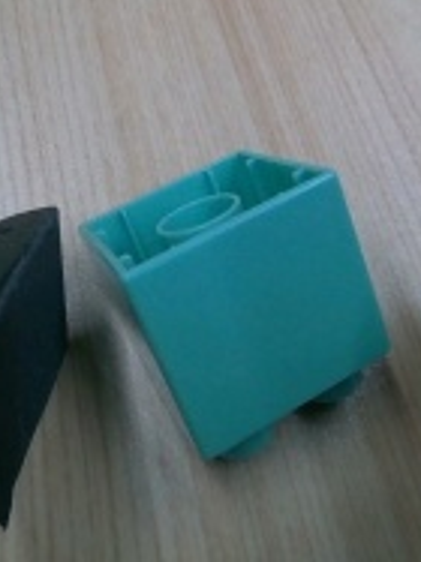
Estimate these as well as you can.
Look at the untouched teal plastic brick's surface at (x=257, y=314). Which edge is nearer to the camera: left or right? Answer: Left
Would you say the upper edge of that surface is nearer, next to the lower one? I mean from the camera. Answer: Yep
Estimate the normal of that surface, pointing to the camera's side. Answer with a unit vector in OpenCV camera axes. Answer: [0.31, 0.26, -0.92]
